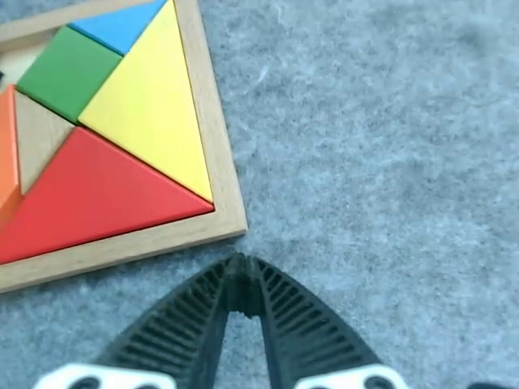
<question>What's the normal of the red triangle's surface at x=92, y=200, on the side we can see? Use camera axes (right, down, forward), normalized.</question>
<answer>(-0.07, -0.21, -0.97)</answer>
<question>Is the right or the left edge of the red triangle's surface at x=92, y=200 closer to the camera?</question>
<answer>right</answer>
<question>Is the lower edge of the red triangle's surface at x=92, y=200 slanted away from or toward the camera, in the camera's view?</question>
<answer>toward</answer>
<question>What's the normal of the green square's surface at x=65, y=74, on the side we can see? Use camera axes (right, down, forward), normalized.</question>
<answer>(-0.07, -0.23, -0.97)</answer>
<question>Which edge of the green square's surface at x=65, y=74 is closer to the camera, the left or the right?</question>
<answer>right</answer>
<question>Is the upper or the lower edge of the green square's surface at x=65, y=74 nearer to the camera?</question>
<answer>lower</answer>
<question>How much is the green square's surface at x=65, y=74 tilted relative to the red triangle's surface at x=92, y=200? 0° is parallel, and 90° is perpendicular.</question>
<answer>1 degree</answer>
